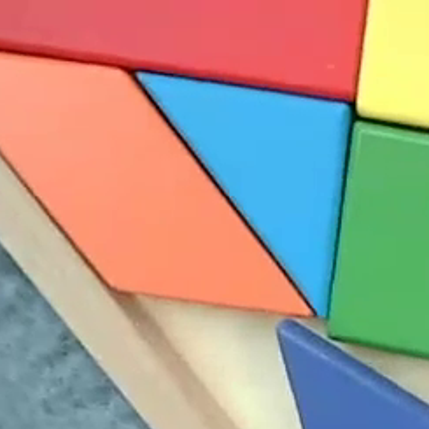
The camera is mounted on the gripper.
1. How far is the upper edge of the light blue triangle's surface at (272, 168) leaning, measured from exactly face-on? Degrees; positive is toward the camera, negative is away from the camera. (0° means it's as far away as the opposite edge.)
-3
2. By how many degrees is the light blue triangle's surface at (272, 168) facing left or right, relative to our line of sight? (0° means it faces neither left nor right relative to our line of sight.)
Left by 18°.
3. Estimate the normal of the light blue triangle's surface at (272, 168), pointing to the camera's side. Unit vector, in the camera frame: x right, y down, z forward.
(-0.36, 0.01, -0.93)
